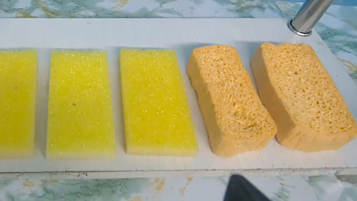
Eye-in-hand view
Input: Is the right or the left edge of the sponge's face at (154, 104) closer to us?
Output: the left edge
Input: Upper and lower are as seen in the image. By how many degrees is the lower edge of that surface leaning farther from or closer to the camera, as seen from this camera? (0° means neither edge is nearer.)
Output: closer to the camera by 31°
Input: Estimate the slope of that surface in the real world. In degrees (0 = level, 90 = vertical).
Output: 1°
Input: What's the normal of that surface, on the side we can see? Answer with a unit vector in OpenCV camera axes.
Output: [0.27, -0.52, -0.81]
